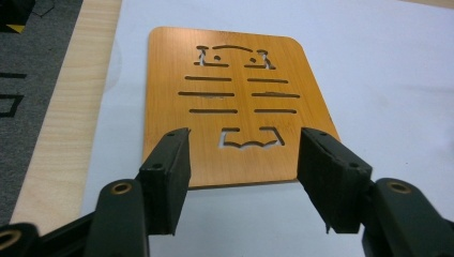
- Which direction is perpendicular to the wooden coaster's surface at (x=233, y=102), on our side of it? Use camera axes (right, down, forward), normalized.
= x=0.19, y=-0.51, z=-0.84
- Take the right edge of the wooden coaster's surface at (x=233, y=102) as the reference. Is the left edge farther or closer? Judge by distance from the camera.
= closer
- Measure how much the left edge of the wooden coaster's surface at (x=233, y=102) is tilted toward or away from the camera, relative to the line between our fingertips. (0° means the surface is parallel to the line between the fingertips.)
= toward the camera by 11 degrees
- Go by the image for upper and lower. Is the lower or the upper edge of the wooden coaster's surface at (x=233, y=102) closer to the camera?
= the lower edge
